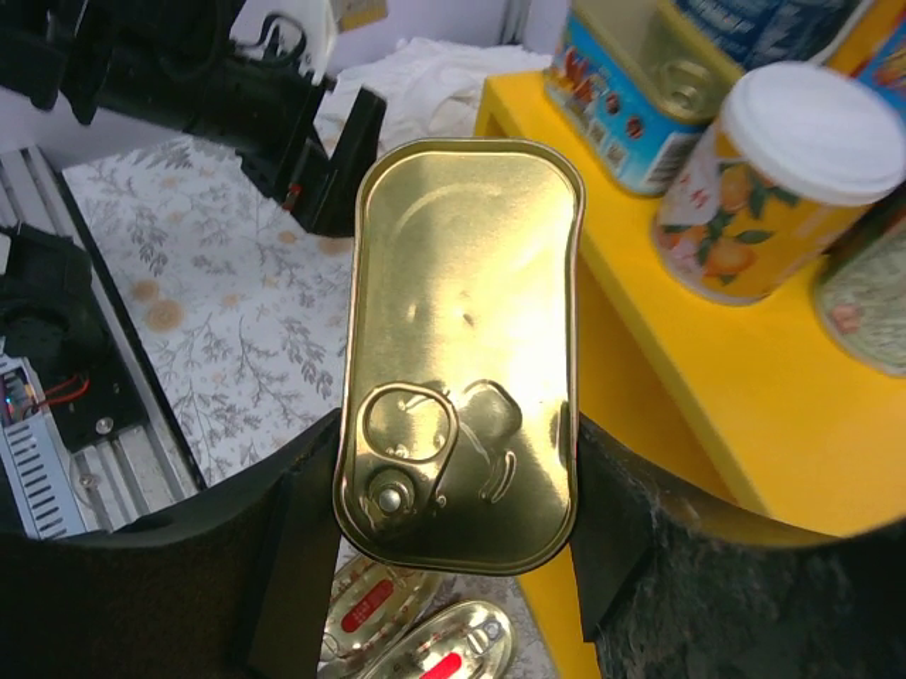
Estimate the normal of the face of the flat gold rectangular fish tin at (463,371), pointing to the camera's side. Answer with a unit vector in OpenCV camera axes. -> (-0.06, -0.23, -0.97)
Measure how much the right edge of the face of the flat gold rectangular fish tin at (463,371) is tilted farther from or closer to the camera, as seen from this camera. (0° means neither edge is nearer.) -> closer by 3°
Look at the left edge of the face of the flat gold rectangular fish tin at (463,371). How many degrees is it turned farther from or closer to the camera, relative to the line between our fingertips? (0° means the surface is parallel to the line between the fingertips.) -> farther by 3°
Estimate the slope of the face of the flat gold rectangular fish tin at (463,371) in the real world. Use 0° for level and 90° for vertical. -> 20°
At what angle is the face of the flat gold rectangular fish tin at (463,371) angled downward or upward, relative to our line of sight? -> up by 10°
